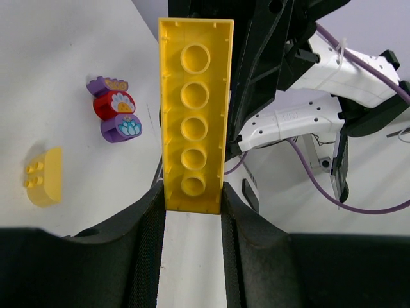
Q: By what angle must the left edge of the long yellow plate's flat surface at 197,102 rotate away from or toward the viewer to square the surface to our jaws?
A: turn it toward the viewer by 2 degrees
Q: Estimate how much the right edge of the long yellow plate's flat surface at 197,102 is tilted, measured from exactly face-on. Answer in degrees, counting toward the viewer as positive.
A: 4
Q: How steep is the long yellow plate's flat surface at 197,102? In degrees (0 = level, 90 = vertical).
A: 76 degrees
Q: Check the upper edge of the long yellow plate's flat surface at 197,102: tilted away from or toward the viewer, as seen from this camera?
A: toward the viewer
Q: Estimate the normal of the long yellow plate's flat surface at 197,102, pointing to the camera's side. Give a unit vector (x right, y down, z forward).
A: x=-0.04, y=0.37, z=-0.93
